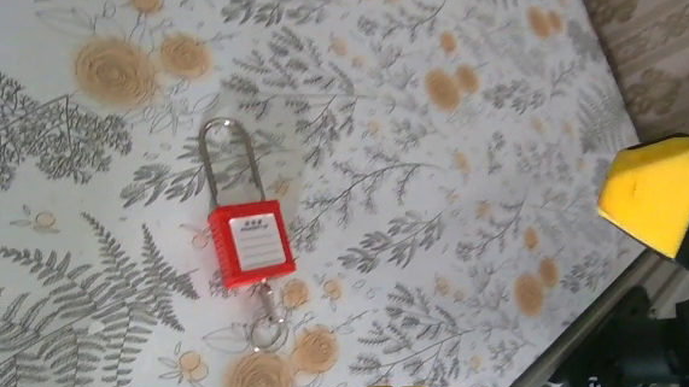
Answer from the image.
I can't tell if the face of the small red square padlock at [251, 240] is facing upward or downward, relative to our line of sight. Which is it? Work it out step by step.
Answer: Normal (right, down, forward): (0.49, -0.30, -0.82)
Result: up
